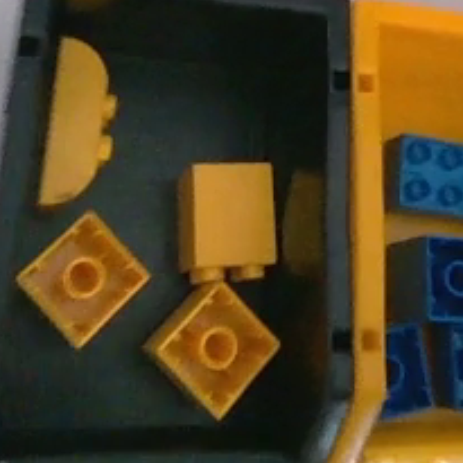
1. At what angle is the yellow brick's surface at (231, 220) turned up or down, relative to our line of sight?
up by 8°
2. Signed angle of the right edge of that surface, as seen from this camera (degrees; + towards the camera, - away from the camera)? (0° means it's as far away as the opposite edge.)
-13
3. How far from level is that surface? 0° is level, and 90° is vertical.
2°
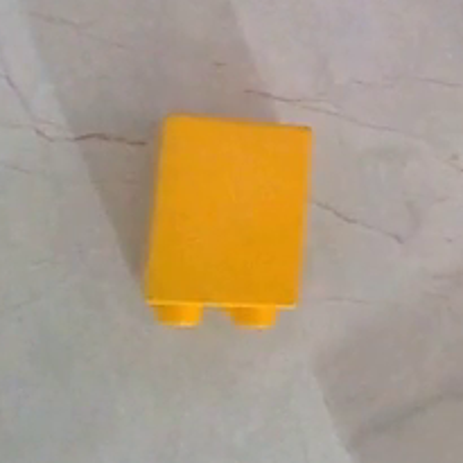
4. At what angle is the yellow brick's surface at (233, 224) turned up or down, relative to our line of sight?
down by 4°
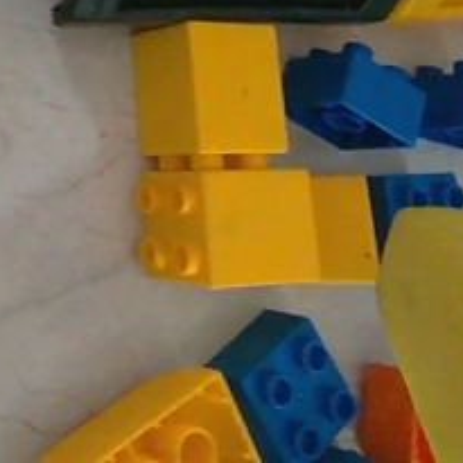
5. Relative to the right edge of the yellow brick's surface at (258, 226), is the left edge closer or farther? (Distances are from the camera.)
closer
